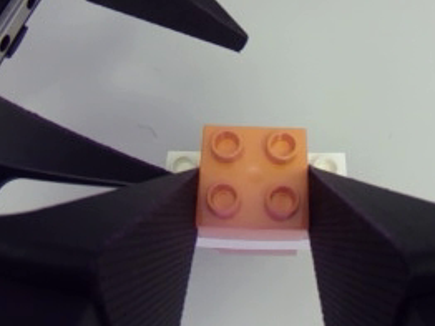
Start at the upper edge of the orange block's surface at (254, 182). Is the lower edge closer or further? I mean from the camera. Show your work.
Normal (right, down, forward): (-0.10, -0.26, -0.96)
Result: Closer
